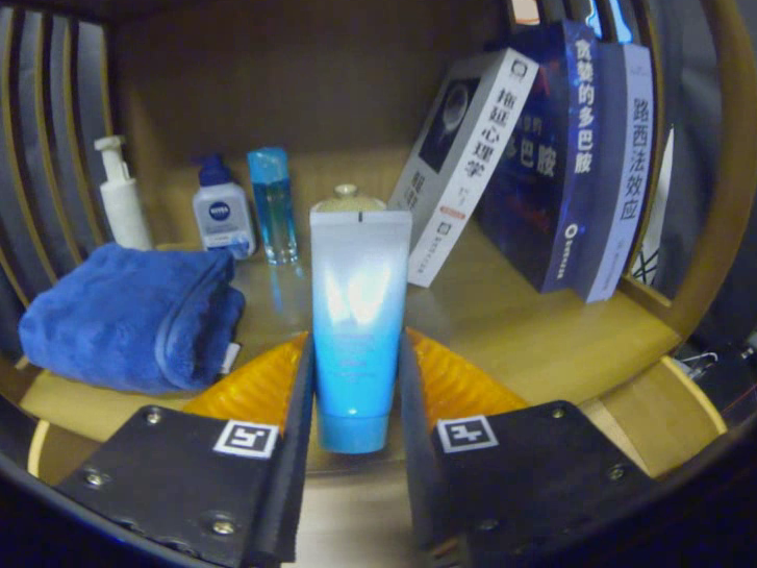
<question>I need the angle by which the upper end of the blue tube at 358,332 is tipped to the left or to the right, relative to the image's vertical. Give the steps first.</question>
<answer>Ends: upper 362,210; lower 354,452
Result: 2 deg right</answer>
